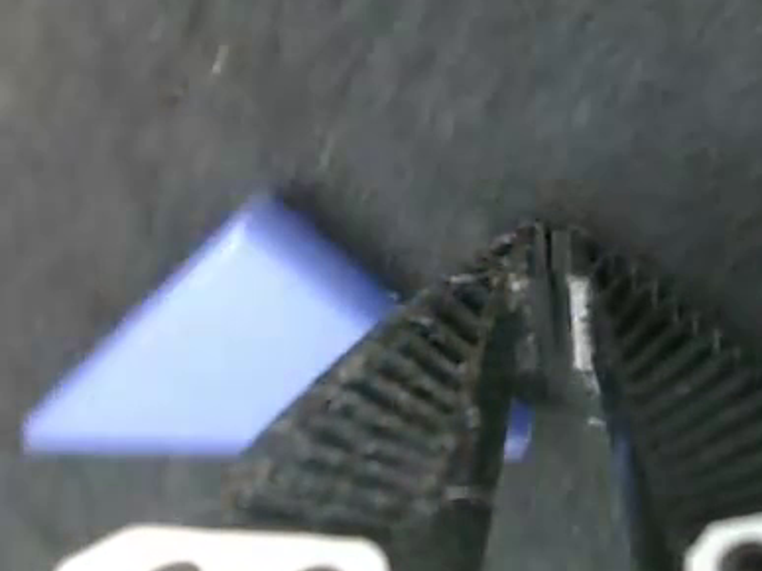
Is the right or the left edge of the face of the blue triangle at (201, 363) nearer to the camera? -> right
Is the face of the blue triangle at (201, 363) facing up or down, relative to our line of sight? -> down
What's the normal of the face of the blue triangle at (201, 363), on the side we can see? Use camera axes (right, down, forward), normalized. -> x=-0.23, y=0.52, z=-0.82
